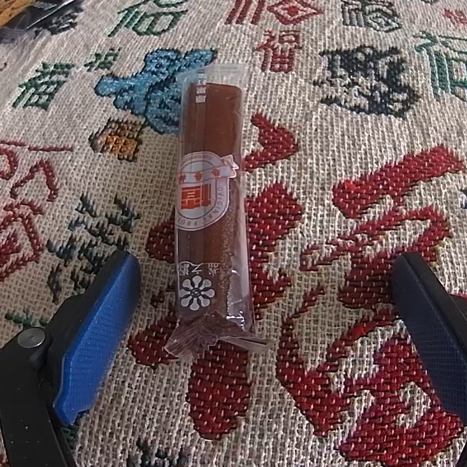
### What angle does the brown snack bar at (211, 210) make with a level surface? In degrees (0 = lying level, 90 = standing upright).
1 degree

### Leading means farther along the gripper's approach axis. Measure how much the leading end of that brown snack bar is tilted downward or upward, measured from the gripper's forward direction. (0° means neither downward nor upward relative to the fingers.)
36 degrees upward

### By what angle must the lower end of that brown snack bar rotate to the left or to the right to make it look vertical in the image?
Turn it 1 degree to the left

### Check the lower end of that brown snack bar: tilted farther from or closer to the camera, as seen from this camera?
Closer to the camera

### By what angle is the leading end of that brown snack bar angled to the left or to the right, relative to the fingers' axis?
6 degrees to the left

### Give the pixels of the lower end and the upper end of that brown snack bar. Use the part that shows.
(216, 355) and (211, 65)

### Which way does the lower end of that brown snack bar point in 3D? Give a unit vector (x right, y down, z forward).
x=0.04, y=0.88, z=-0.46

